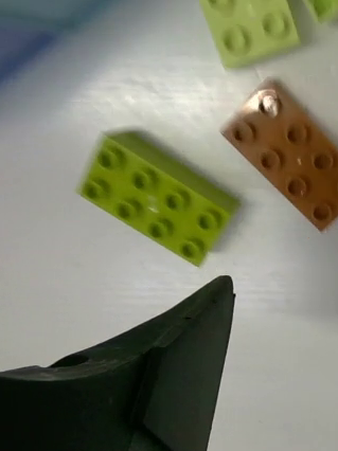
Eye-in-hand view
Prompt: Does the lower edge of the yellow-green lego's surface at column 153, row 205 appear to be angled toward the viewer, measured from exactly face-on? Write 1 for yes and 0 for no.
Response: 0

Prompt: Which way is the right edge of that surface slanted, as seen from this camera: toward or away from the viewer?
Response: Toward.

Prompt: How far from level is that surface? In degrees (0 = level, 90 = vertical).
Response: 2 degrees.

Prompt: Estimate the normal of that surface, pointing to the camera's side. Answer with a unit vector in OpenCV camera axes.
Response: x=-0.34, y=0.29, z=-0.89

